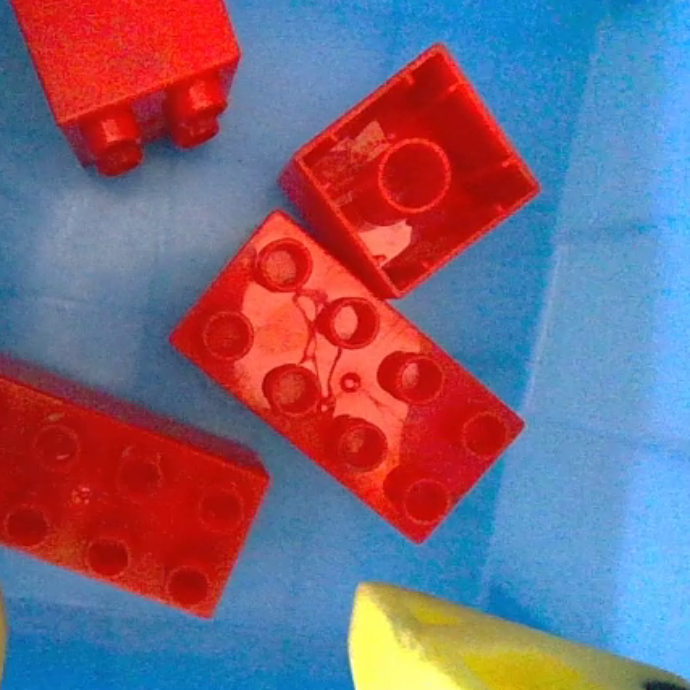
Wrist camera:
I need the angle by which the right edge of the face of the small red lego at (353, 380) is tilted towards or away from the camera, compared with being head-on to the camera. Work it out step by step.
Normal (right, down, forward): x=0.26, y=0.07, z=-0.96
Result: away by 16°
